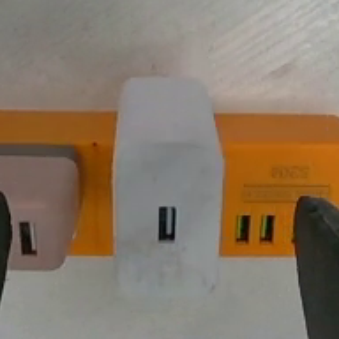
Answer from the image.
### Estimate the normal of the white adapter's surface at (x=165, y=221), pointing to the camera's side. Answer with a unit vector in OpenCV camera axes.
(0.04, 0.44, -0.90)

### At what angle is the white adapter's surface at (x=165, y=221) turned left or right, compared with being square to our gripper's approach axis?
3° right

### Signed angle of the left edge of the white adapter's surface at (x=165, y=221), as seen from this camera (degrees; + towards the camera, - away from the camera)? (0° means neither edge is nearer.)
2

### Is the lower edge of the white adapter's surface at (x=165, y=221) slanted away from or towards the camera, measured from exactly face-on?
away

